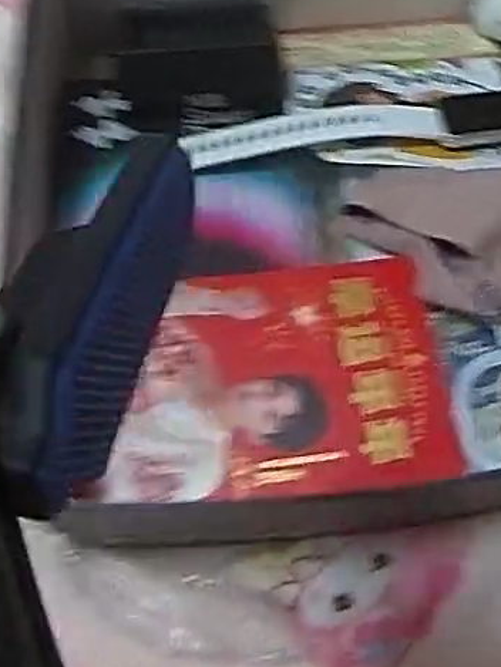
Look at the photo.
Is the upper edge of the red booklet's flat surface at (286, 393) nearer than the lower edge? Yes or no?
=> No.
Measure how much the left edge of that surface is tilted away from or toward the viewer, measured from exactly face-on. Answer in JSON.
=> {"direction": "away", "degrees": 1}
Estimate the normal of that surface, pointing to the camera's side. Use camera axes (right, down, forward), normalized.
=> [-0.05, -0.33, -0.94]
